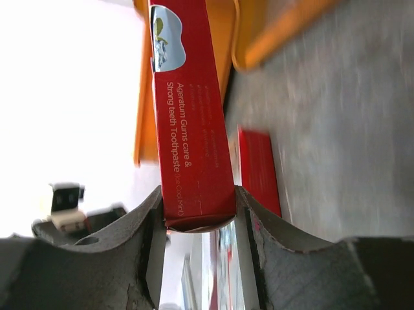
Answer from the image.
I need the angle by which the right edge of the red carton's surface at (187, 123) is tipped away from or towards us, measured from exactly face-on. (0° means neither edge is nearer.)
6 deg away

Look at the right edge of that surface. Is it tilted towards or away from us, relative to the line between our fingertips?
away

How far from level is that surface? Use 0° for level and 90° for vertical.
86 deg

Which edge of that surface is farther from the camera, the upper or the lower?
upper

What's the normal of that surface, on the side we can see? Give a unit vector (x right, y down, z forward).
x=0.16, y=-0.34, z=-0.93

